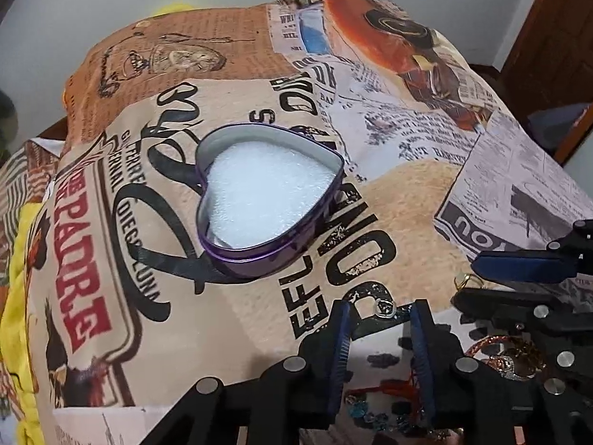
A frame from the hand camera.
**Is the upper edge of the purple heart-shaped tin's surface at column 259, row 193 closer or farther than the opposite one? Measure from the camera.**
Farther.

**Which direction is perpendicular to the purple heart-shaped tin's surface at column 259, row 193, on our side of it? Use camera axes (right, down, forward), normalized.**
(-0.04, -0.55, -0.83)

